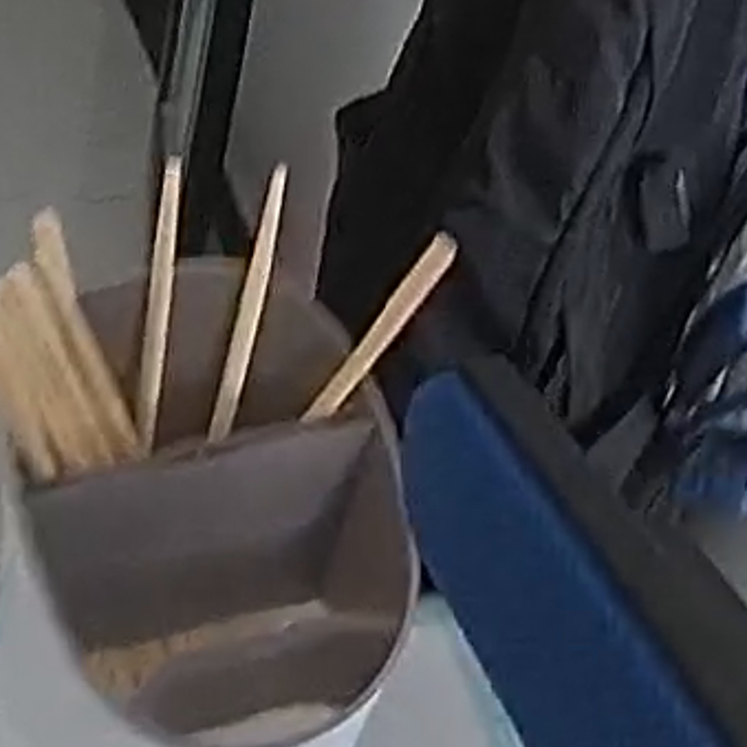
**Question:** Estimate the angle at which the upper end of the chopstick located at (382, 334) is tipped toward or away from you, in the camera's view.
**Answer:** 19° toward.

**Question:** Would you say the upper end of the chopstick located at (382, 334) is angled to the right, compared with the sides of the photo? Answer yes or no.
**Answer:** Yes.

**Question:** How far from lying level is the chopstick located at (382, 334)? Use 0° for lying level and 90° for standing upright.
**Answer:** 66°.

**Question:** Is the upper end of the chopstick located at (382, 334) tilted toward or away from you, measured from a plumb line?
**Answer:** Away.

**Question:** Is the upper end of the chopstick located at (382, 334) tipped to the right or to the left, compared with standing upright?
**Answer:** Right.

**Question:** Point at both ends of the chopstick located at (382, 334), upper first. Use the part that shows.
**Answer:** (451, 239) and (309, 427)

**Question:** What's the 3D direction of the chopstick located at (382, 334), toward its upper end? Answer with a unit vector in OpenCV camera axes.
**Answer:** (0.57, -0.74, -0.35)

